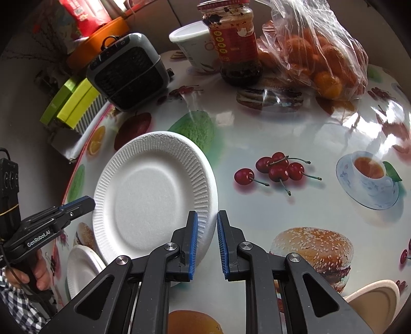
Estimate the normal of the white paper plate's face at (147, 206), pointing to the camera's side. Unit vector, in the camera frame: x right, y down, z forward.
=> (-0.30, -0.37, -0.88)
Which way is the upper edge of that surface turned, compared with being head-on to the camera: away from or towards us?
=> away from us
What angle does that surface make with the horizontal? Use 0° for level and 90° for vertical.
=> 4 deg
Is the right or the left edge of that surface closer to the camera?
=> the right edge
